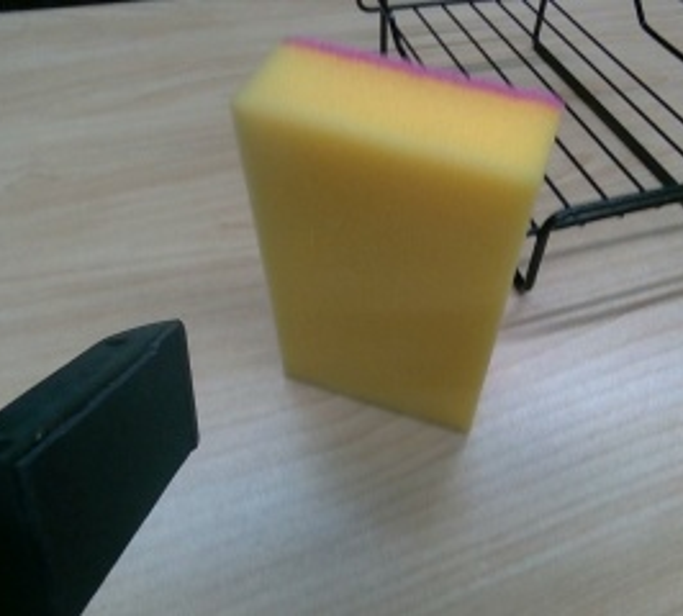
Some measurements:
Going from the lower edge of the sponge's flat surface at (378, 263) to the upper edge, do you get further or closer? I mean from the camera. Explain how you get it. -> Normal (right, down, forward): (-0.36, 0.72, -0.59)
Result: Closer.
